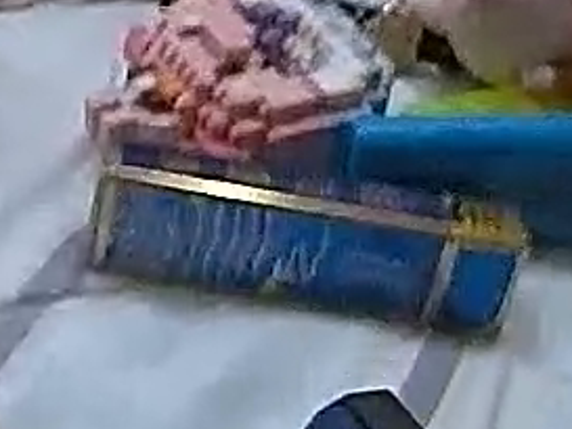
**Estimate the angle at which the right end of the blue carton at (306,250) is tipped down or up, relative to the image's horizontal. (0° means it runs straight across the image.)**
down by 10°

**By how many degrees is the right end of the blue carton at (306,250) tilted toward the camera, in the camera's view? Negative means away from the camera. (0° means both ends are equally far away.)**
-7

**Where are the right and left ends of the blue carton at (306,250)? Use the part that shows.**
(520,288) and (91,210)

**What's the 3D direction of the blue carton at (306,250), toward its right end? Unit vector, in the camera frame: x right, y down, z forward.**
(0.98, 0.19, 0.09)

